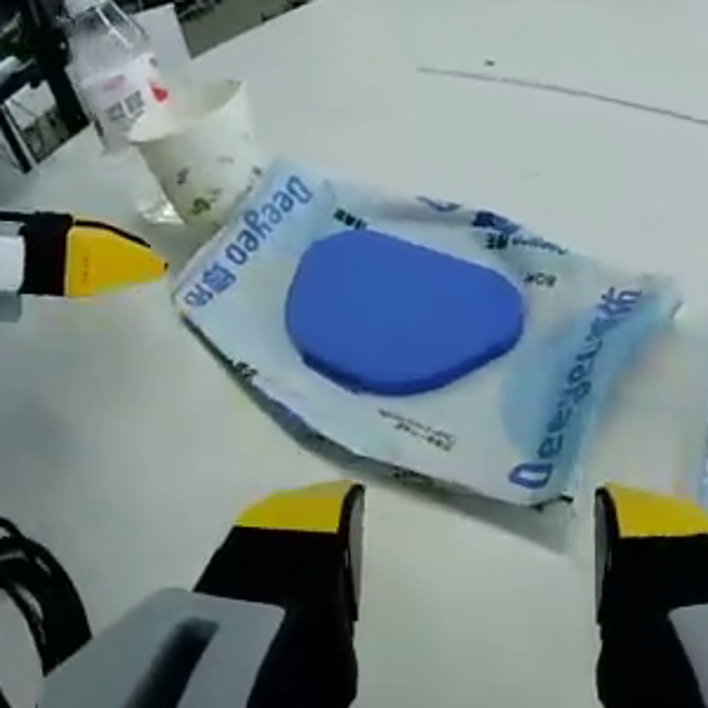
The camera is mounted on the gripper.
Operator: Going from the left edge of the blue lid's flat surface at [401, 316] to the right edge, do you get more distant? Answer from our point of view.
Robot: no
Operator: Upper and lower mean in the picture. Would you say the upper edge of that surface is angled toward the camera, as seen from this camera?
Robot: no
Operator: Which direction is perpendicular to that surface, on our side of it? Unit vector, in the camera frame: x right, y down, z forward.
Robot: x=-0.27, y=-0.59, z=-0.76
